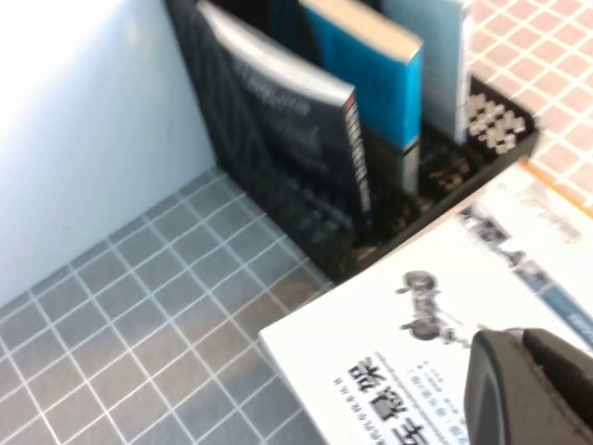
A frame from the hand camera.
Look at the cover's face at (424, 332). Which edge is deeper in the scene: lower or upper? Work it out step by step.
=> Normal (right, down, forward): x=-0.08, y=-0.61, z=-0.79
Result: the upper edge
